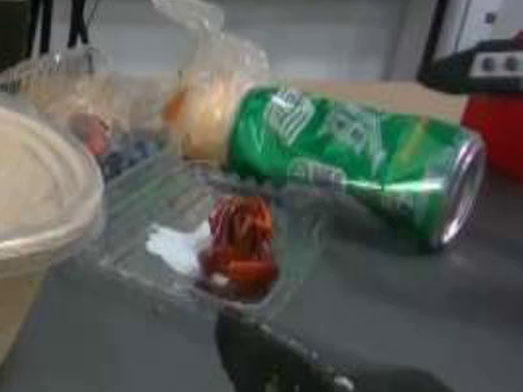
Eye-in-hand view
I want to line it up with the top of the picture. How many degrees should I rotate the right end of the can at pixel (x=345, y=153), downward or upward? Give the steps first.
Ends: right (x=478, y=190); left (x=234, y=122)
Result: Turn it 16 degrees up.
